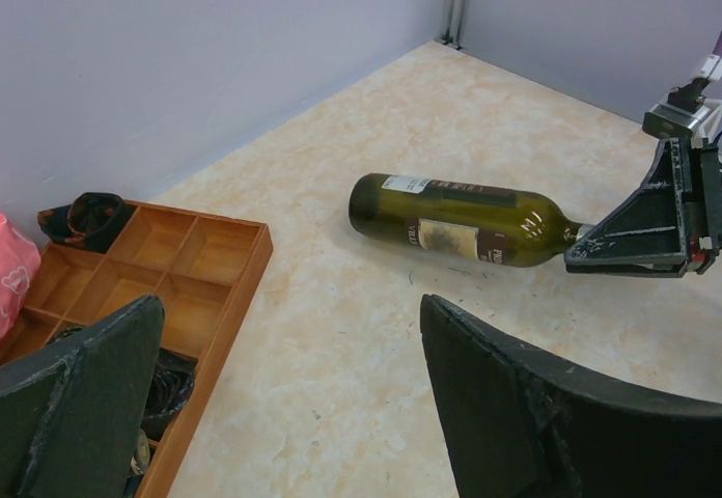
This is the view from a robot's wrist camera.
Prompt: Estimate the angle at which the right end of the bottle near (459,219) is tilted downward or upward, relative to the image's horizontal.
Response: 11 degrees down

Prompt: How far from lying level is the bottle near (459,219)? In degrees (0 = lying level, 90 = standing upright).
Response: 11 degrees

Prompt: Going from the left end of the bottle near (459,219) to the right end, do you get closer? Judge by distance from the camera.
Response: yep

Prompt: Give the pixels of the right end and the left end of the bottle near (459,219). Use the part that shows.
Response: (587,243) and (350,199)

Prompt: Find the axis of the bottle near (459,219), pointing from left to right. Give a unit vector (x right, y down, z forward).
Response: (0.88, 0.22, -0.42)

